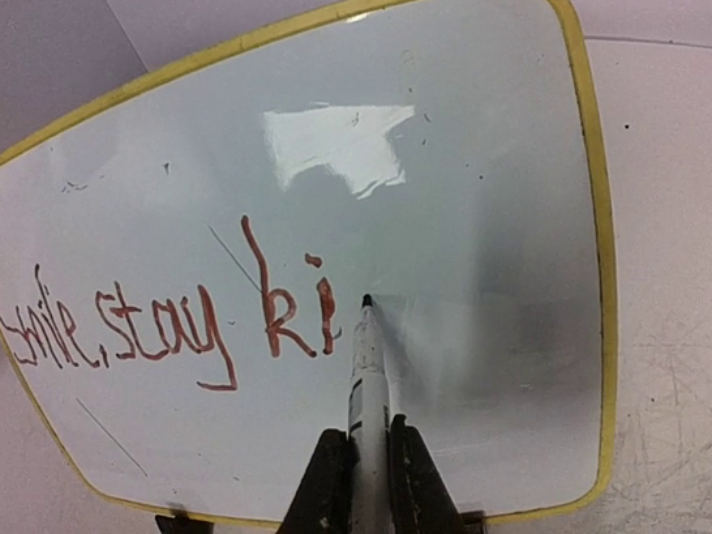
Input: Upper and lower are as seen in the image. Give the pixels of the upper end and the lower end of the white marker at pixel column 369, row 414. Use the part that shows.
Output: column 365, row 295 and column 373, row 533
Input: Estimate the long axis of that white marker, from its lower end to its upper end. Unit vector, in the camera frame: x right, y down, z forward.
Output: (0.01, -0.35, 0.94)
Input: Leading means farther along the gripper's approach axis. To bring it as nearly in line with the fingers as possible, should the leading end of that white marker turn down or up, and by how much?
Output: Turn it up by 12°.
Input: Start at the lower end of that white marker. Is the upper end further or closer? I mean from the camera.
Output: Further.
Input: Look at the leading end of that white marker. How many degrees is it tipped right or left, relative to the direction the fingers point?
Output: Left by 1°.
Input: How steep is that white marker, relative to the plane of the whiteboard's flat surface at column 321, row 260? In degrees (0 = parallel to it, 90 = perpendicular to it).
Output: 79°.
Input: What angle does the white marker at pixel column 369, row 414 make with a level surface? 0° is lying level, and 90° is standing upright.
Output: 33°.
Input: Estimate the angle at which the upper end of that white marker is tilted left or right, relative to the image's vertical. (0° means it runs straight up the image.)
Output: Left by 2°.
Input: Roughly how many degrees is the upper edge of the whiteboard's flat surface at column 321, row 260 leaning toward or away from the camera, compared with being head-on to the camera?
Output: Toward by 22°.
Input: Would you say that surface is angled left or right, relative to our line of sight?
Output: Left.
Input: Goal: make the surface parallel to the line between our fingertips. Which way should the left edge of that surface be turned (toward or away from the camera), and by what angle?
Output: Turn it toward the camera by 10°.
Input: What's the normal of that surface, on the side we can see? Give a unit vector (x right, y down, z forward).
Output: (-0.20, 0.38, -0.91)
